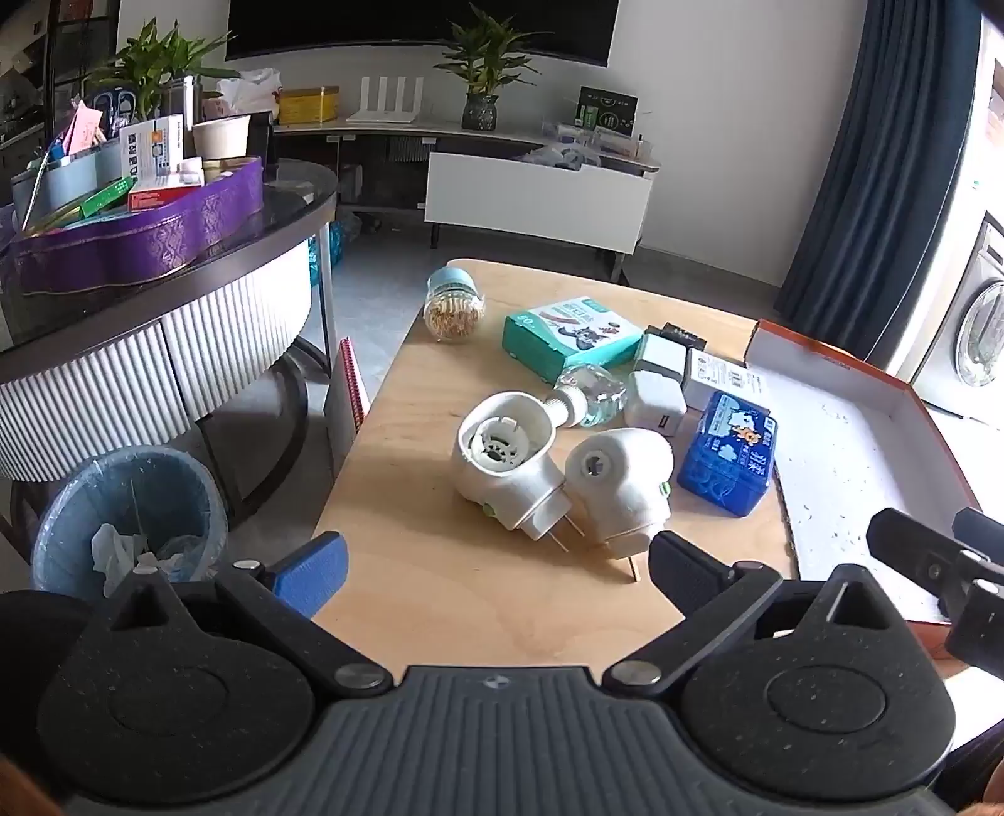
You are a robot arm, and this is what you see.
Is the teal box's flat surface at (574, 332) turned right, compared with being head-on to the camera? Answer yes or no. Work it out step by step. Normal (right, down, forward): x=0.11, y=-0.77, z=-0.63
Result: yes
